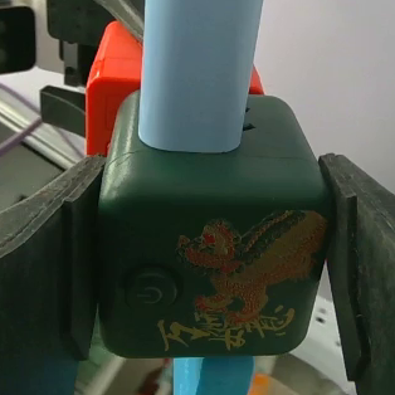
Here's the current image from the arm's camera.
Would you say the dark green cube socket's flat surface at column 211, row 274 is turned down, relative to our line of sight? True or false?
true
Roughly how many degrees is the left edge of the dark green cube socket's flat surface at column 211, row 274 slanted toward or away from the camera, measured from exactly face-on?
toward by 2°
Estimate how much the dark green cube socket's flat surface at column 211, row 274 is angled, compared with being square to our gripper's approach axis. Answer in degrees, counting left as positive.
-5
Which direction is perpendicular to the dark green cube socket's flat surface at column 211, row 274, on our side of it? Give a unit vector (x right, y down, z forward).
x=0.00, y=0.52, z=-0.85
